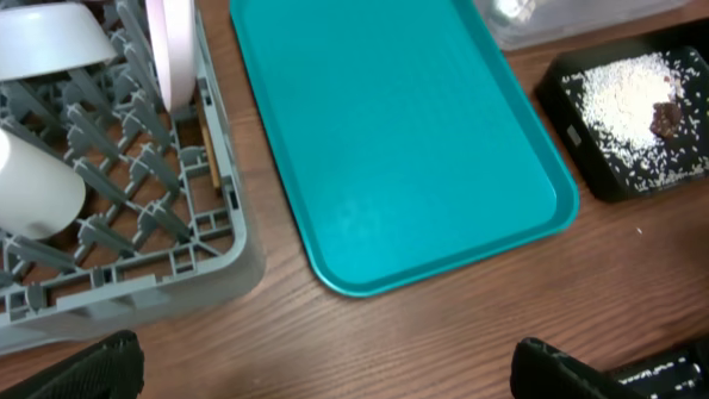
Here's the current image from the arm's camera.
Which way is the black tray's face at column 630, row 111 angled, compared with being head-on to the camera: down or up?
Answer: up
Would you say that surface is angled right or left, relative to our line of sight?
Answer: right
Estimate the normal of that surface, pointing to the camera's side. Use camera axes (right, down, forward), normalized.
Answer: x=0.15, y=-0.35, z=-0.93
